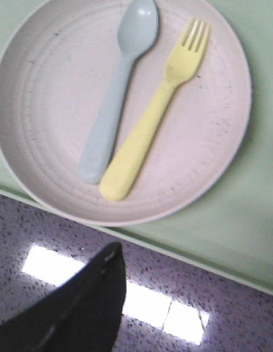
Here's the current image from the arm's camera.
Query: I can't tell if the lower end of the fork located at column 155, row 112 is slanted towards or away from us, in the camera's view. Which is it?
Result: Towards us.
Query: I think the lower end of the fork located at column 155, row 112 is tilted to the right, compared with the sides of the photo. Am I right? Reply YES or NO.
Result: NO
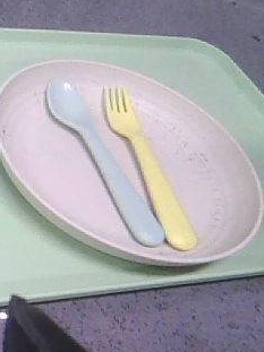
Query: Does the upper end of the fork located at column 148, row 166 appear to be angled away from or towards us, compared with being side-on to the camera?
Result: Away from us.
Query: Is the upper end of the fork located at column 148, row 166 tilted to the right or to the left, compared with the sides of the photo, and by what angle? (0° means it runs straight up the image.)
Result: 26° to the left.
